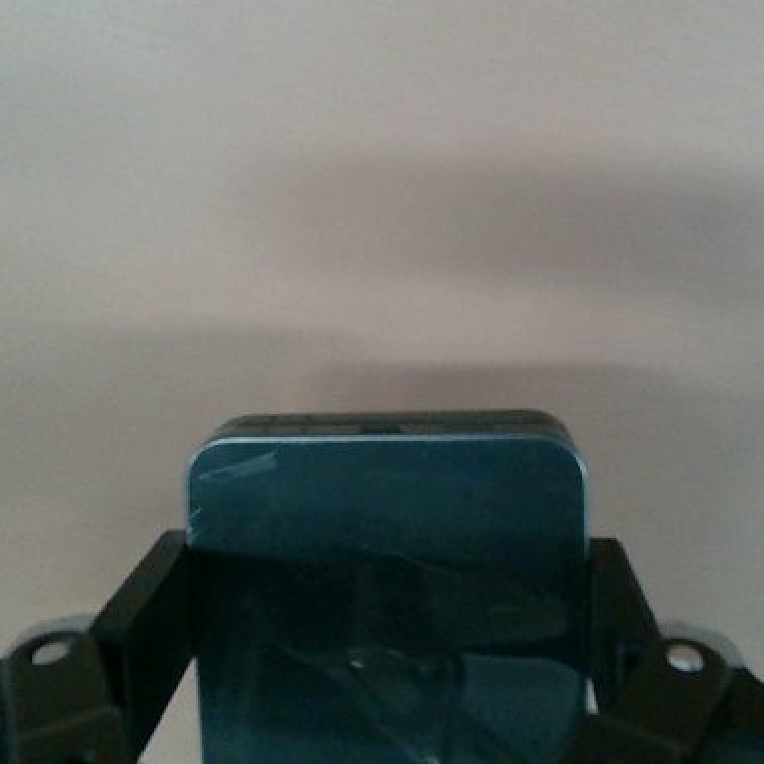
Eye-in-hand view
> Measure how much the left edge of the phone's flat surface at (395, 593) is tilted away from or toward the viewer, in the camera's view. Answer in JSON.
{"direction": "away", "degrees": 6}
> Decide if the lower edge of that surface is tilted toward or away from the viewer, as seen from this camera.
away
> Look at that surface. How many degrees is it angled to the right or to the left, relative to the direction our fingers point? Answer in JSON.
{"direction": "left", "degrees": 2}
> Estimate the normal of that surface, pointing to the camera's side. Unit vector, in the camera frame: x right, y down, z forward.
[-0.11, 0.19, -0.98]
